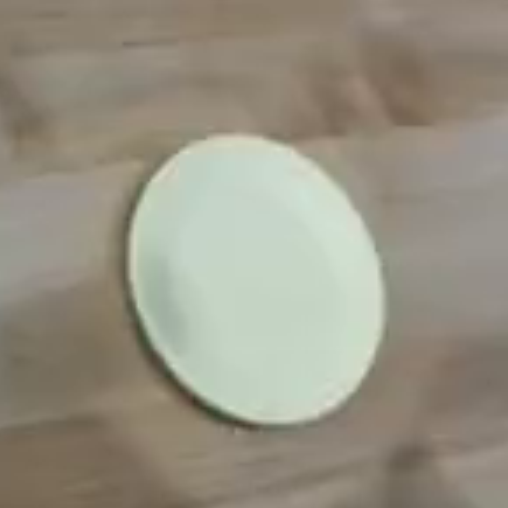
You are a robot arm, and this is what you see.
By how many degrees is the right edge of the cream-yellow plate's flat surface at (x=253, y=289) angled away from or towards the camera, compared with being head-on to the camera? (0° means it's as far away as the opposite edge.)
42° away from the camera

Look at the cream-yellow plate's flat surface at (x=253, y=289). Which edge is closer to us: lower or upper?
The lower edge

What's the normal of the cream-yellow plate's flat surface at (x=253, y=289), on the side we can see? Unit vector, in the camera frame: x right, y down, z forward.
x=0.62, y=-0.36, z=-0.70

